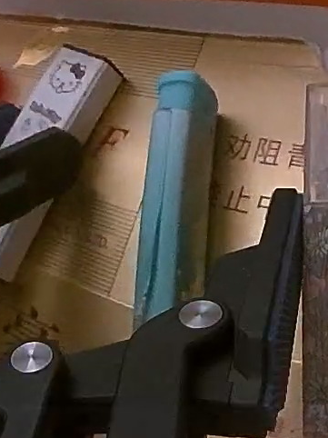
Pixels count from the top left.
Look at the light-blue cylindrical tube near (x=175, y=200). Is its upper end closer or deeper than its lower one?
deeper
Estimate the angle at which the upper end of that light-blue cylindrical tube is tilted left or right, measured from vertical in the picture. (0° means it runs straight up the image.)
5 deg right
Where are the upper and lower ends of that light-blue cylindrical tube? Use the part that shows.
(x=190, y=70) and (x=167, y=330)
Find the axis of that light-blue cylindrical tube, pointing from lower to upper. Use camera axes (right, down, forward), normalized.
(0.10, -0.96, 0.26)
